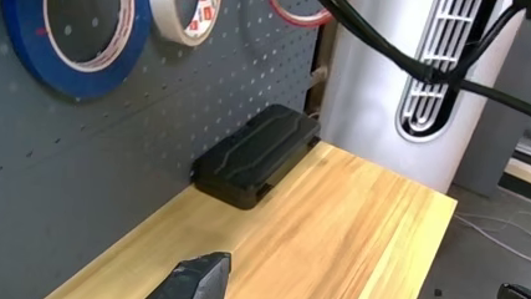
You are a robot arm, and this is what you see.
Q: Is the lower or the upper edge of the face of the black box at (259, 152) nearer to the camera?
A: Lower.
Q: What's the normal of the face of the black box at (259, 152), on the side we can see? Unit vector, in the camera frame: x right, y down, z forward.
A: (0.17, -0.81, -0.56)
